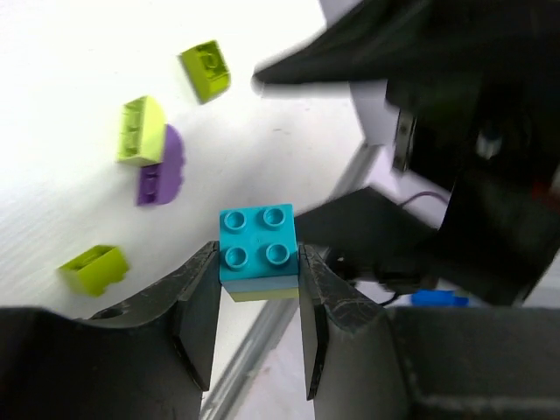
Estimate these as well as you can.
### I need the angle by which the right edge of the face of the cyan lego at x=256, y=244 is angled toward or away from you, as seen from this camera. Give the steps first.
Normal (right, down, forward): x=-0.05, y=-0.44, z=-0.90
Result: 7 deg toward.

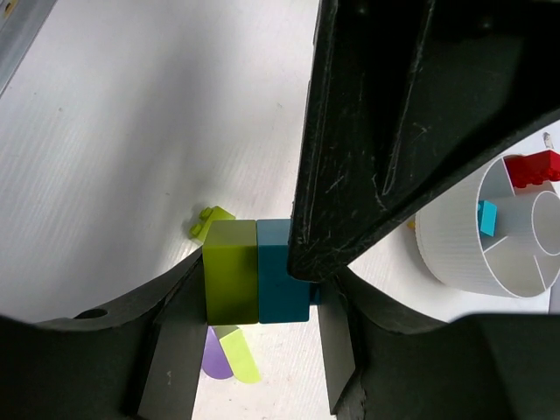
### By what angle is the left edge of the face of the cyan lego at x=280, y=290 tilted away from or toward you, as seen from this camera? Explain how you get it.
Normal (right, down, forward): x=0.05, y=0.30, z=-0.95
Result: 4 deg toward.

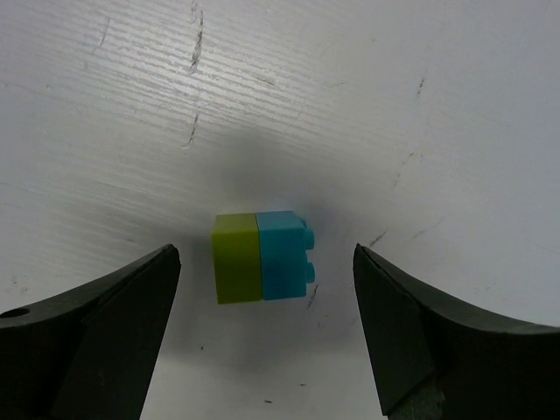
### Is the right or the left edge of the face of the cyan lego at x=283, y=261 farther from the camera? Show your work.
Normal (right, down, forward): x=0.20, y=0.18, z=-0.96
Result: Right.

